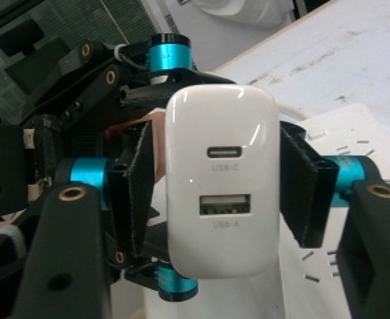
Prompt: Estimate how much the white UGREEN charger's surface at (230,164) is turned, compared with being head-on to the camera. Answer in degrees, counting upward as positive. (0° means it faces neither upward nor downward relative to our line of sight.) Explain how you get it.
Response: Normal (right, down, forward): [0.18, 0.04, -0.98]
Result: -3

